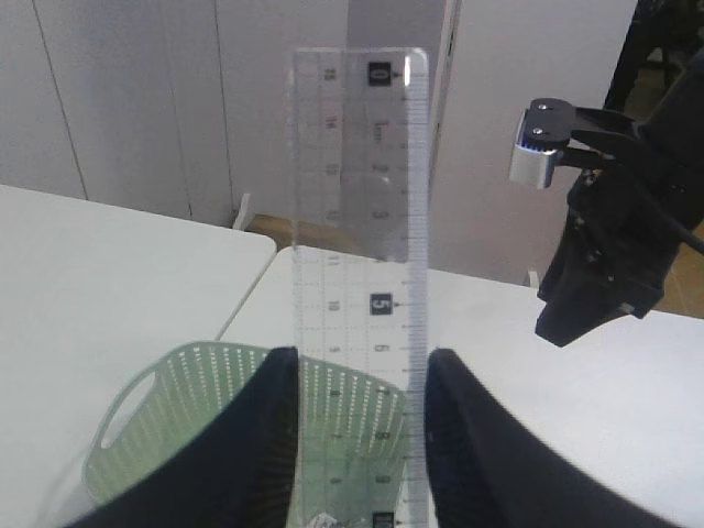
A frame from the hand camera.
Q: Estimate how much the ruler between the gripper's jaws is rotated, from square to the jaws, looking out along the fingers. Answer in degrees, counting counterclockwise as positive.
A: 2
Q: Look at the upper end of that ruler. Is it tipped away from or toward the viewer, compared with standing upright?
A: away from the viewer
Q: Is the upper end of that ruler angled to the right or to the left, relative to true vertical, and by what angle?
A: to the left by 5 degrees
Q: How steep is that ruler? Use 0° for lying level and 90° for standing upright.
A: 60 degrees
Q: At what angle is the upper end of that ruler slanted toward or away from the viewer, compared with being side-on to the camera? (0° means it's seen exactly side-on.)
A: toward the viewer by 10 degrees
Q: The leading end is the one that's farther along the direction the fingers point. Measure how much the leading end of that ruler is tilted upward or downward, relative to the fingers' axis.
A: upward by 73 degrees
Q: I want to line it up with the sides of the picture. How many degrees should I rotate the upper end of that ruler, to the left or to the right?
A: turn it to the right by 1 degree
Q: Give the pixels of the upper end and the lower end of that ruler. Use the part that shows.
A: x=357, y=49 and x=366, y=527
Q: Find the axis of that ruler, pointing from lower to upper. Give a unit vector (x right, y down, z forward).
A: [-0.02, -0.99, -0.11]
